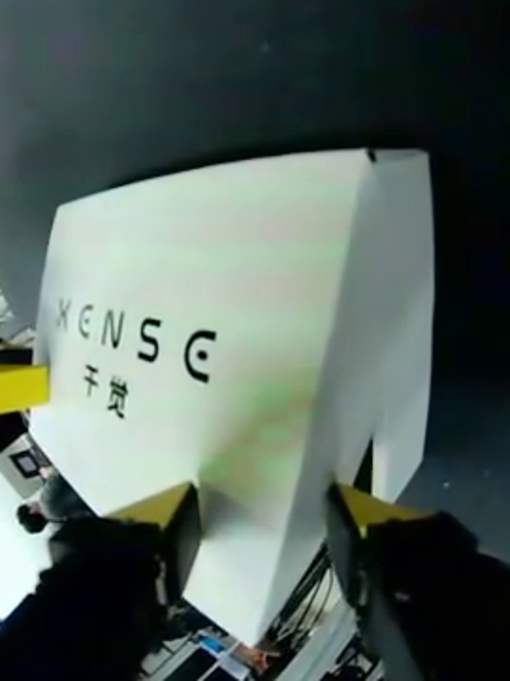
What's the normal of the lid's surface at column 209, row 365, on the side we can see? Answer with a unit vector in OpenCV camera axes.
[-0.64, -0.03, -0.77]

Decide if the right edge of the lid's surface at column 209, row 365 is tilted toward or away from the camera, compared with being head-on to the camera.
Toward

